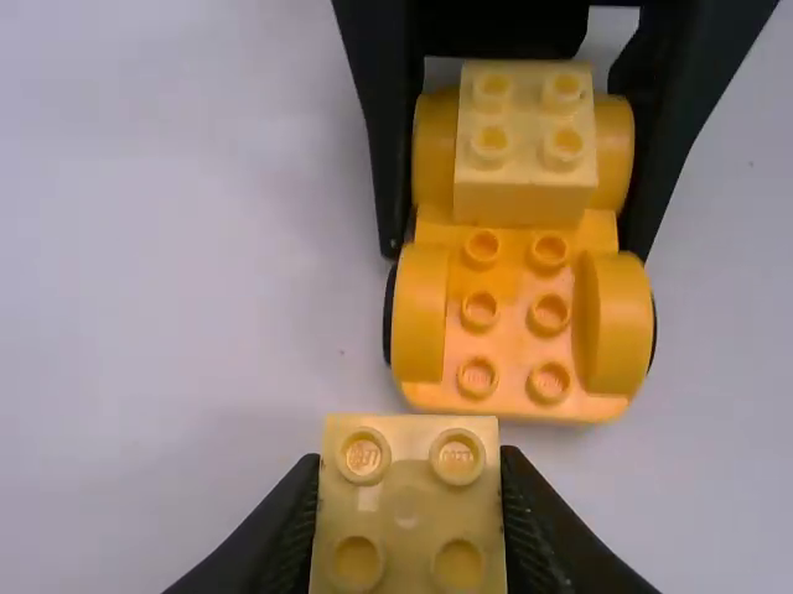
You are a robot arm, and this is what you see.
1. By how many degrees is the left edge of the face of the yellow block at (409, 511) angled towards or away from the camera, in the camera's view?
3° away
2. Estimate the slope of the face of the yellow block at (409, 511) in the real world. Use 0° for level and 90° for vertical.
4°
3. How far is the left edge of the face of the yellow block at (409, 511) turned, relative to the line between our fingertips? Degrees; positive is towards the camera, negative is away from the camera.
-3
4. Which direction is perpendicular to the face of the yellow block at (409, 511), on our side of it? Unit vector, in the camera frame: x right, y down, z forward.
(-0.08, -0.38, -0.92)
